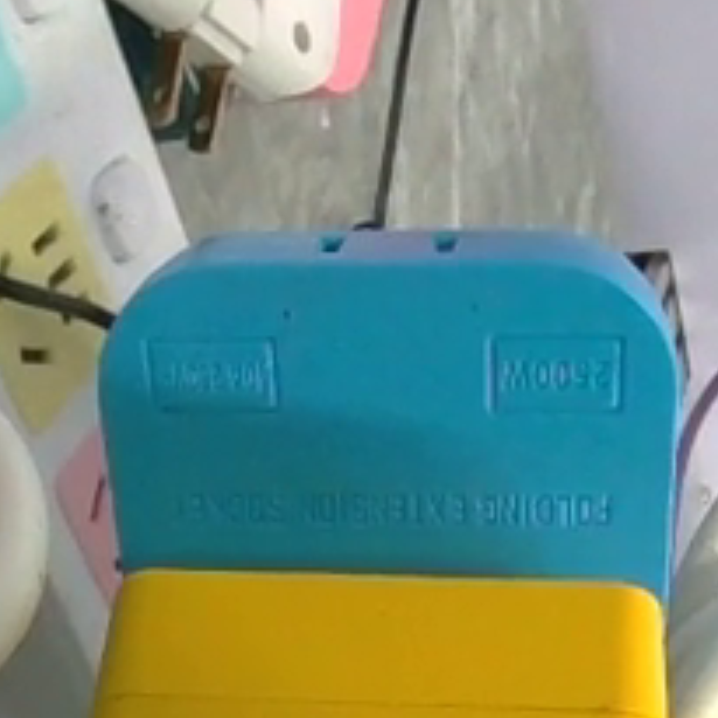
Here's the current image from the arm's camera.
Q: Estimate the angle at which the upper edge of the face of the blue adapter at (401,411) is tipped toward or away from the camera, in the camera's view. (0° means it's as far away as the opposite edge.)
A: 5 deg toward
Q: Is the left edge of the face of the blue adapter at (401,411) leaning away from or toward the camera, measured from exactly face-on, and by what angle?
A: 5 deg away
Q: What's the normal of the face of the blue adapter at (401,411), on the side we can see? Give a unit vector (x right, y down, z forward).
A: (-0.11, 0.06, -0.99)
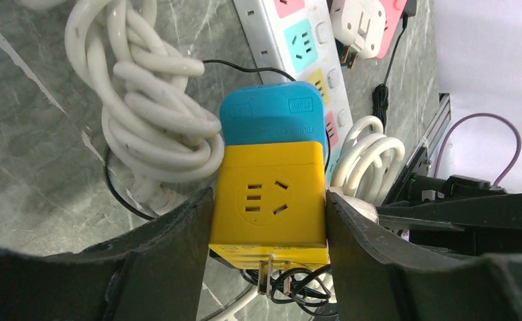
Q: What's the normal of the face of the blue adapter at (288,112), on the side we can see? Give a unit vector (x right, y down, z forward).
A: (-0.17, 0.09, -0.98)
